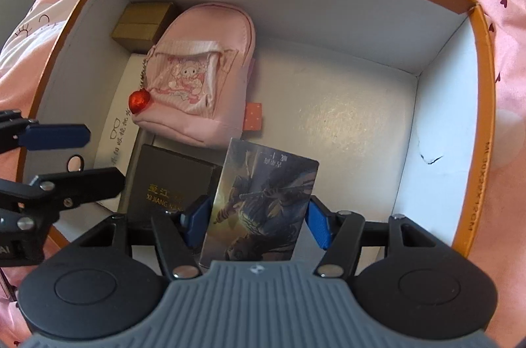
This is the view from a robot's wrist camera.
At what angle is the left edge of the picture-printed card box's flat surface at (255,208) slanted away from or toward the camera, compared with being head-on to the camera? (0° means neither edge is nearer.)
Away from the camera by 2°
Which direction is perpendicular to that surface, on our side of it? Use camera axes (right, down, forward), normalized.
x=0.00, y=-0.13, z=-0.99
